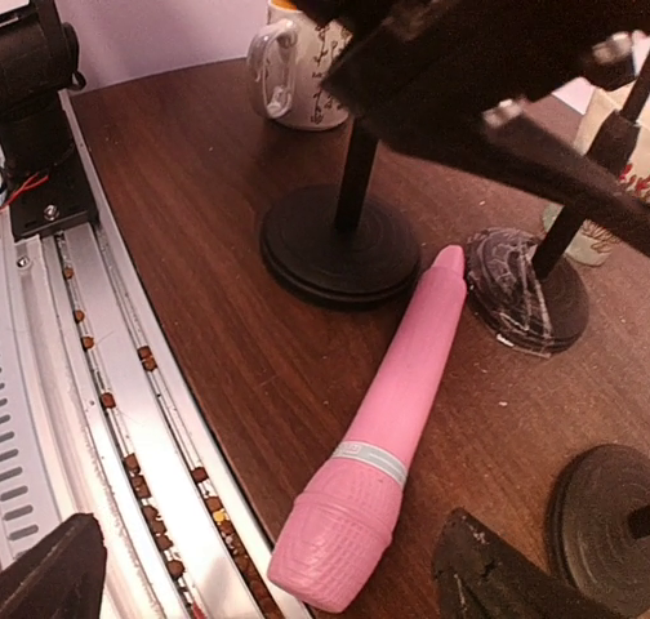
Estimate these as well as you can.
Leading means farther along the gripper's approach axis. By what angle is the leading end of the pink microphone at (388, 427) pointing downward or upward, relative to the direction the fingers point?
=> 21 deg up.
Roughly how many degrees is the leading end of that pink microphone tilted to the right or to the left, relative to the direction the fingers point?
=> 32 deg right.
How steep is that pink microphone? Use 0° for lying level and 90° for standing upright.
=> 5 deg.
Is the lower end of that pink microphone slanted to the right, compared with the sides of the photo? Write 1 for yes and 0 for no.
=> 0
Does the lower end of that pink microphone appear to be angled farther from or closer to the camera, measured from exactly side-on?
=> Closer.
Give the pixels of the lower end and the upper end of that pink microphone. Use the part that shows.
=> (301, 599) and (457, 246)
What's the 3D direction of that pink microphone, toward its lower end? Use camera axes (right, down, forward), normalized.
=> x=-0.41, y=0.62, z=-0.67
